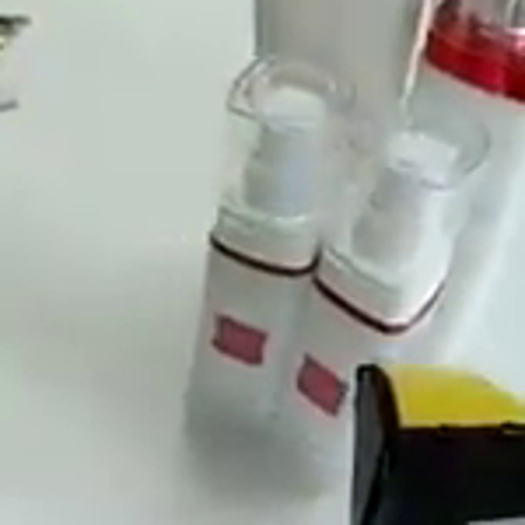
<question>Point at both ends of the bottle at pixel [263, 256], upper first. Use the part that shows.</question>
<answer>[300, 61] and [209, 447]</answer>
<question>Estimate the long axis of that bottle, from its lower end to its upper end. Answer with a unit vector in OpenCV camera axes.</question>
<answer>x=0.17, y=-0.76, z=-0.63</answer>
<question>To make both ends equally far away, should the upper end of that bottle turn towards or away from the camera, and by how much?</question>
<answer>turn it 42° away from the camera</answer>
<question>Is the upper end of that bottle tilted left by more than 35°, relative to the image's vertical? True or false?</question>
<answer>false</answer>
